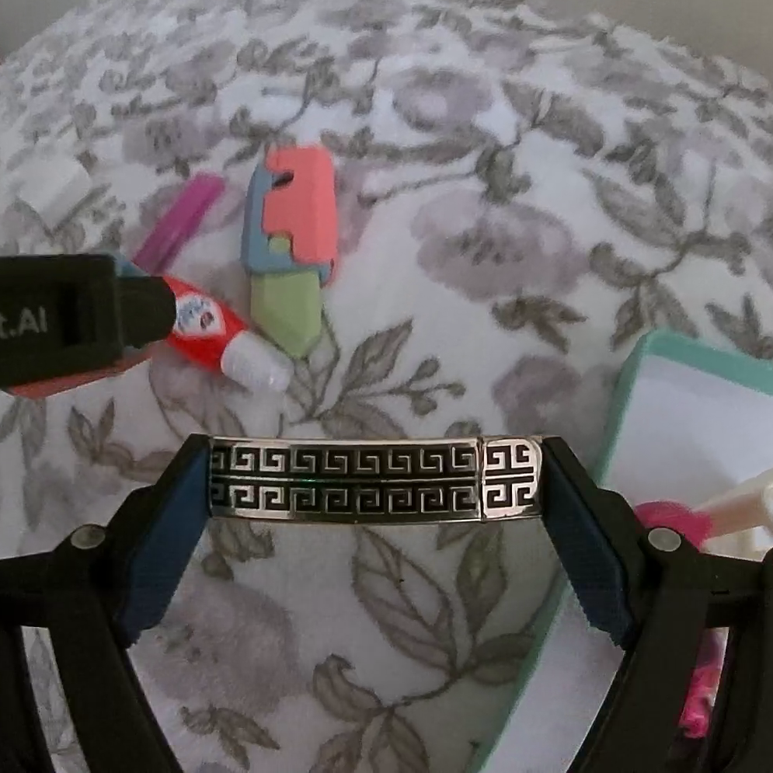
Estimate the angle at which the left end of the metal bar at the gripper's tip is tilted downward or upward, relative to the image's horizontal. 1° down
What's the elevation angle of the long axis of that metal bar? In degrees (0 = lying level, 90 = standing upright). 6°
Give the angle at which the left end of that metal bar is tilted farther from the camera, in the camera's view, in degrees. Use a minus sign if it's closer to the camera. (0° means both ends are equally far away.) 0
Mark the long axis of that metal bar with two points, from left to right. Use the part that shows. column 208, row 481 and column 543, row 473
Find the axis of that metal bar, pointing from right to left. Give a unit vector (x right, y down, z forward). x=-1.00, y=0.03, z=-0.02
